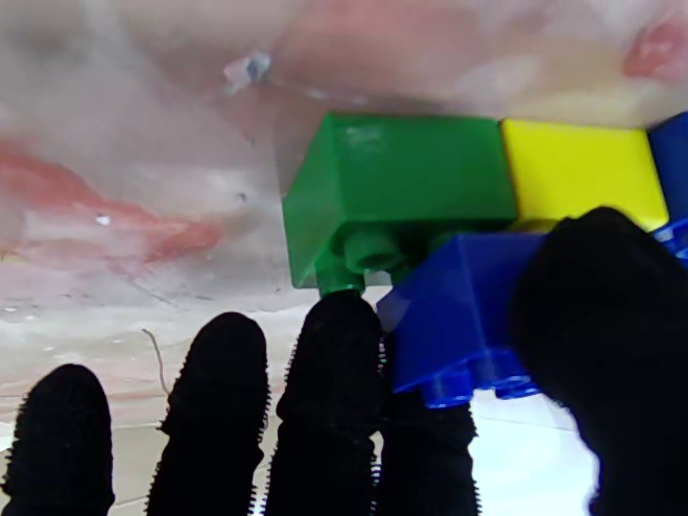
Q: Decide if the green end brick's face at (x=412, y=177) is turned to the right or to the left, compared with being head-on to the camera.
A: Right
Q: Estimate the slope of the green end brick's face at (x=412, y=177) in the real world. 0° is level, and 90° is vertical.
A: 86 degrees
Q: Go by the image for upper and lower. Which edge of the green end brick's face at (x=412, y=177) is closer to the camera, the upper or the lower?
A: Lower
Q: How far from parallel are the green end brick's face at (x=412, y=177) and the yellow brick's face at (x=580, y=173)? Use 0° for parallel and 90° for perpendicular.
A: 3 degrees
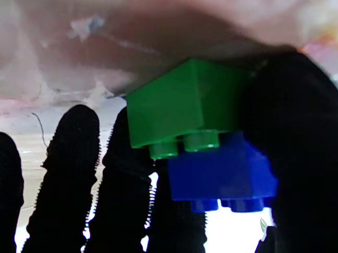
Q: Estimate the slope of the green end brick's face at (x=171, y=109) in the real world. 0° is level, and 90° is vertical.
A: 86 degrees
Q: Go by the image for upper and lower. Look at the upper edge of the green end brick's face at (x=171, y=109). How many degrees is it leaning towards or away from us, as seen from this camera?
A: Away by 4 degrees
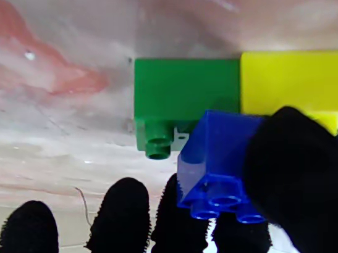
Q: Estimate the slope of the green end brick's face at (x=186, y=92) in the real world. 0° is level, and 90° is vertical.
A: 77 degrees
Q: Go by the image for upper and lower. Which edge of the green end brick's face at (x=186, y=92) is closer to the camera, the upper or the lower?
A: Lower
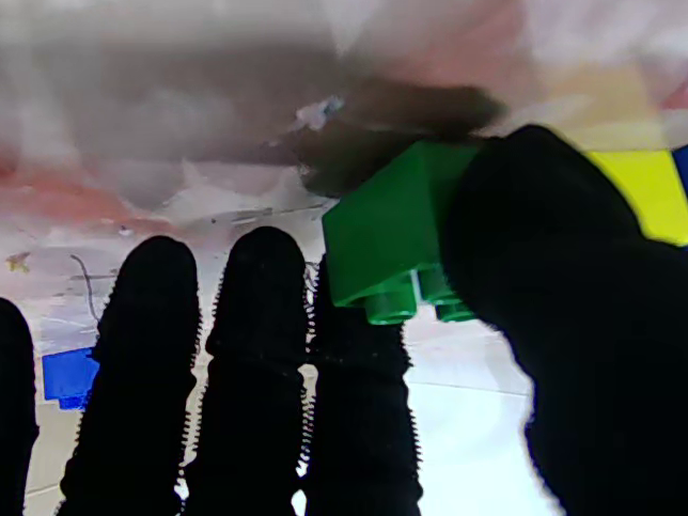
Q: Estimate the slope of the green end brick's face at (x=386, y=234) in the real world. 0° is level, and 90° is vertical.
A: 84 degrees
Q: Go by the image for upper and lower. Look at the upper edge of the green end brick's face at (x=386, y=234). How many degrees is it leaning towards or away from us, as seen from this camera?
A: Towards by 3 degrees
